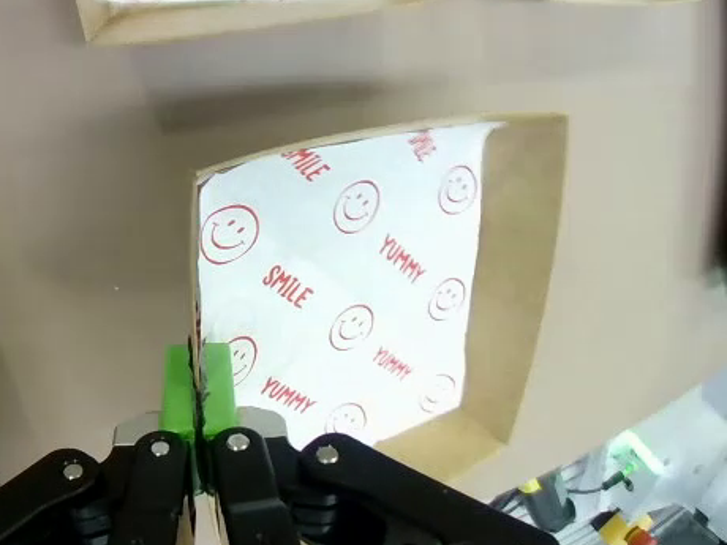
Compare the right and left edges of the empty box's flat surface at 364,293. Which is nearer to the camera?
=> Left
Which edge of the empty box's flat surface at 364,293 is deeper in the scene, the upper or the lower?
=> Lower
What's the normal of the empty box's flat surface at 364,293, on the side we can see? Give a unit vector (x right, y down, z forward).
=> (0.59, 0.37, -0.72)
